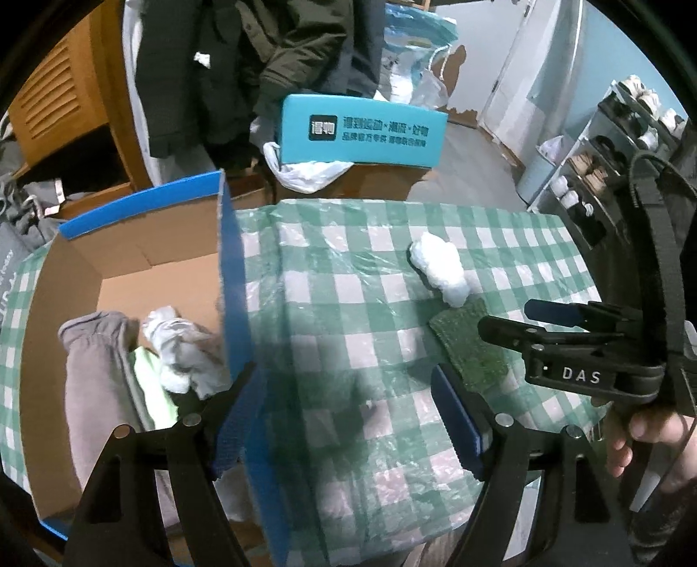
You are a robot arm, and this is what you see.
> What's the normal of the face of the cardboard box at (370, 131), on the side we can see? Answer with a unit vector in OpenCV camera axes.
x=0.29, y=0.65, z=-0.71
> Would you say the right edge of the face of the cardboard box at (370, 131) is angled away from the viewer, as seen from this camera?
yep
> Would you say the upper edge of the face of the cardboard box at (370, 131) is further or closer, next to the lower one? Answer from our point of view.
closer
